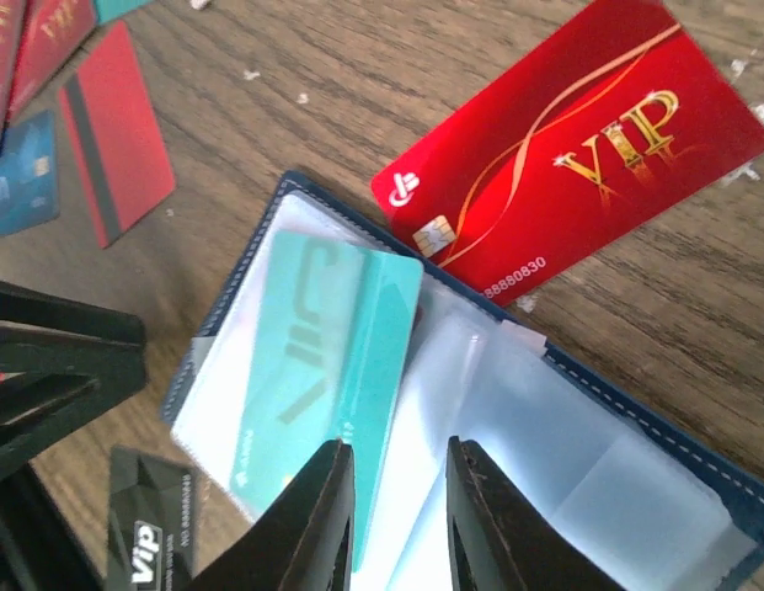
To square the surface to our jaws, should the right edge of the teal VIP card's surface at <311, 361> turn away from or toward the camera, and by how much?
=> Turn it 33° away from the camera
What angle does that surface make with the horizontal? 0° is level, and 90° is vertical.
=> 6°
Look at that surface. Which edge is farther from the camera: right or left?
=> Left
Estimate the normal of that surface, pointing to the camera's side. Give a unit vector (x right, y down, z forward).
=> x=-0.57, y=-0.03, z=-0.82
